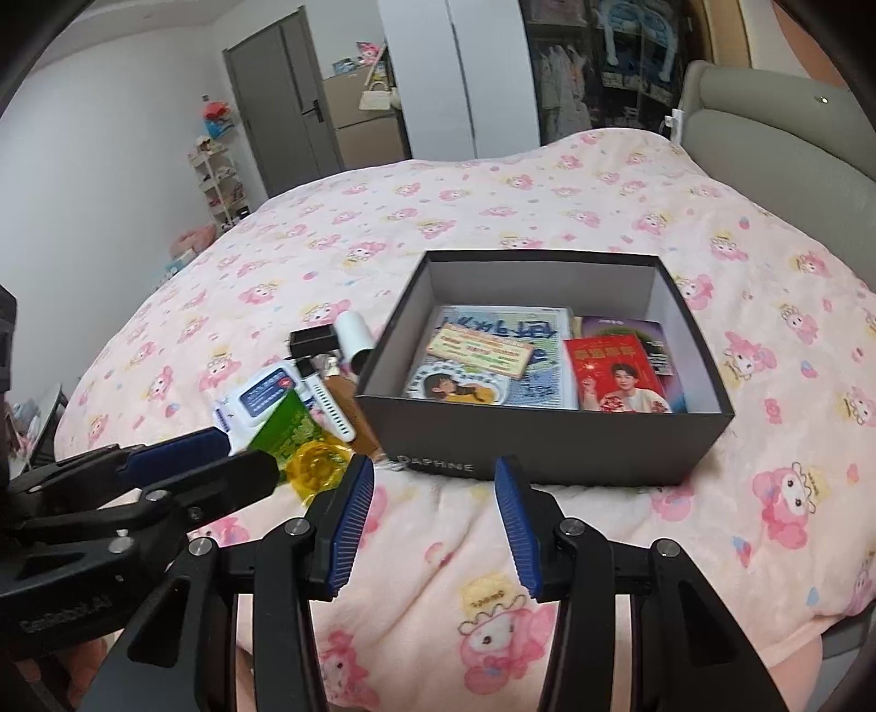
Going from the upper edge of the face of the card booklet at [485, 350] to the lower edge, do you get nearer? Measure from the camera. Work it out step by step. Normal (right, down, forward): x=-0.14, y=-0.73, z=-0.67
Result: yes
